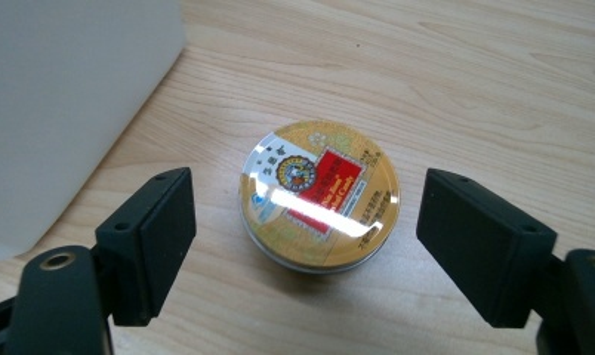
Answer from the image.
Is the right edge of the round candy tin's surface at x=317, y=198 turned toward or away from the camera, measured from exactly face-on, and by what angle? 7 degrees away
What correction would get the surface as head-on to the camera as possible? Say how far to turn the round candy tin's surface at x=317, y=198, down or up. turn it 22 degrees down
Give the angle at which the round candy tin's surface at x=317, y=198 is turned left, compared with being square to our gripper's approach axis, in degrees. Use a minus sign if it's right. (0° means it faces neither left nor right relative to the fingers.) -1
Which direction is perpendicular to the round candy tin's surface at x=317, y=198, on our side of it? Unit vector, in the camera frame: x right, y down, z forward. [0.06, -0.44, -0.90]
